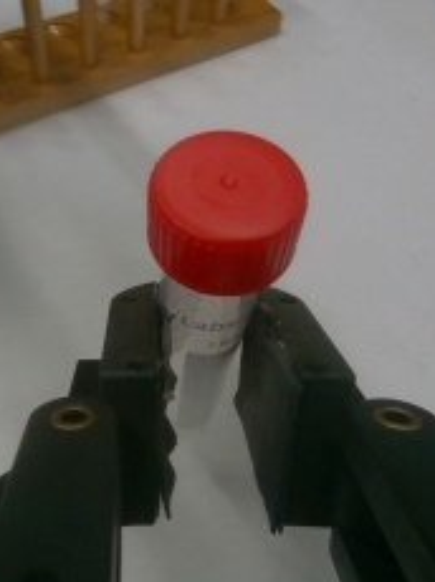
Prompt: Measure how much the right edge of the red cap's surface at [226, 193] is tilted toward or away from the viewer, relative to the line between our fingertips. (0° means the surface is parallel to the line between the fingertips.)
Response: 1° away

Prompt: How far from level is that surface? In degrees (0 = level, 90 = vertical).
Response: 4°

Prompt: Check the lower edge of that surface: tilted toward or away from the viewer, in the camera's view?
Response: toward

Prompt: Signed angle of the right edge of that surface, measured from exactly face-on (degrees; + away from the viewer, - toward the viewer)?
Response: 11

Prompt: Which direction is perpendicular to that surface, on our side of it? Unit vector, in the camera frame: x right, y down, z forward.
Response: (0.13, -0.51, -0.85)

